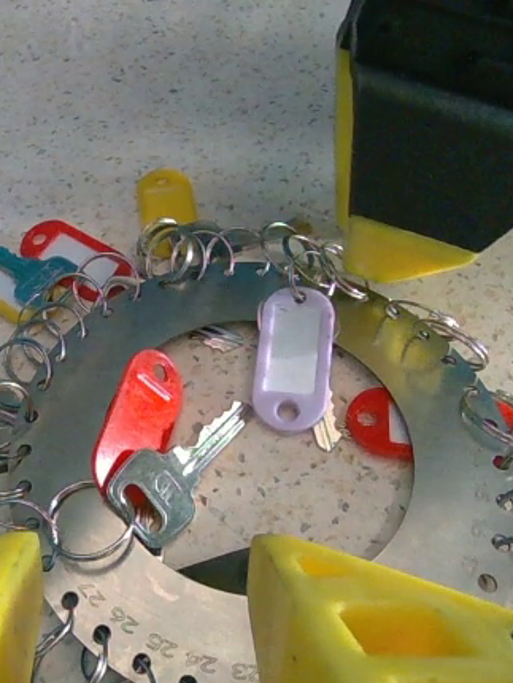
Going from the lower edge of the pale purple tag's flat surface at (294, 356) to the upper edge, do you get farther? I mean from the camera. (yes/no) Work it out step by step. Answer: Normal (right, down, forward): (-0.05, -0.54, -0.84)
Result: yes
